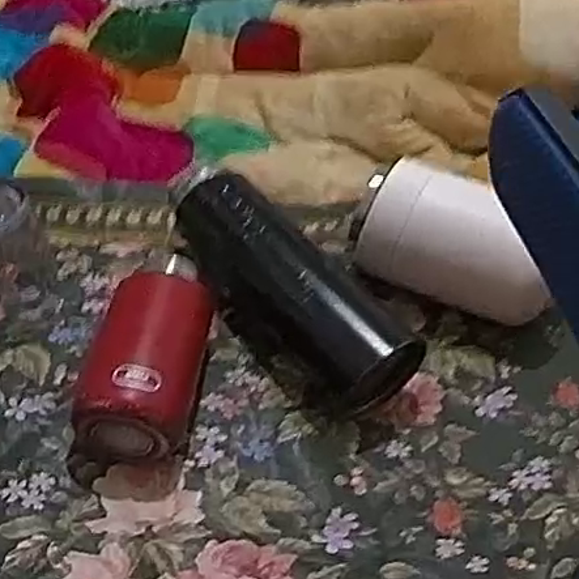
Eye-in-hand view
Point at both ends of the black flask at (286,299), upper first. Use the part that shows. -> (192,186) and (383,407)
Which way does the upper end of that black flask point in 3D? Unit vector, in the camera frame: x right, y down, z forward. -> [-0.57, -0.68, 0.46]
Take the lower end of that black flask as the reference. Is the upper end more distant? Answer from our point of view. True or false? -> True.
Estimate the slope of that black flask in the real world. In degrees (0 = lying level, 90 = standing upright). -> 4 degrees.
